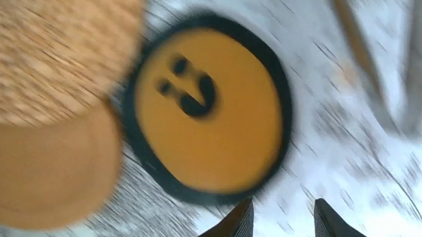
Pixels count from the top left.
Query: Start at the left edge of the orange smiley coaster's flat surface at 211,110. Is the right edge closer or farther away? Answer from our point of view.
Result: closer
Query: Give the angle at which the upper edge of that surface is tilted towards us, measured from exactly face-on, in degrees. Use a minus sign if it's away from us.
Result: 6
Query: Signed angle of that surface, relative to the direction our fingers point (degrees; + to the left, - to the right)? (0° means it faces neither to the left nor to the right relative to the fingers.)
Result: -2
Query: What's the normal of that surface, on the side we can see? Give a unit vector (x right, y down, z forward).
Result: x=-0.20, y=0.13, z=-0.97
